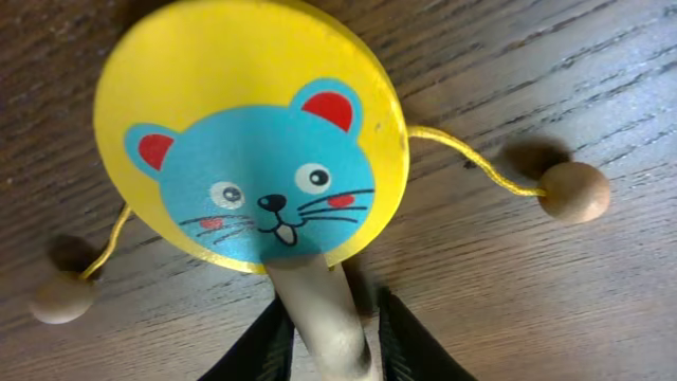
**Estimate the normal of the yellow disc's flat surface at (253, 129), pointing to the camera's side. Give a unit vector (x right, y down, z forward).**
[0.04, 0.59, -0.81]

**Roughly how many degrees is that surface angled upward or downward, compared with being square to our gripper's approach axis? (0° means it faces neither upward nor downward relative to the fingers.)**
10° downward.

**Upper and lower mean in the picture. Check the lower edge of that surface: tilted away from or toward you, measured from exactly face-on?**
Away from me.

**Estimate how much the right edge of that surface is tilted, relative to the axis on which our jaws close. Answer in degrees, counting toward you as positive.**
-3

